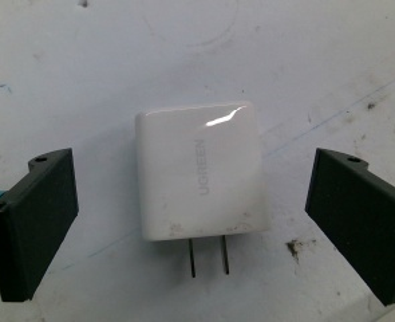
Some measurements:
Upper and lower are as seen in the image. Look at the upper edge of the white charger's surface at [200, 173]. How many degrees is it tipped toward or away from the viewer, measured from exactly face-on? 7 degrees away
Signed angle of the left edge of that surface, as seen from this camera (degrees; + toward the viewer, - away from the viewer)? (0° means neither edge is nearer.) 5
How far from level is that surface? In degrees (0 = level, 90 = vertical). 1 degree
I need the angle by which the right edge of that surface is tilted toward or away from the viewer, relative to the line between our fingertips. 2 degrees toward
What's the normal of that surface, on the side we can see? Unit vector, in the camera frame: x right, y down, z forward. [0.07, -0.17, -0.98]
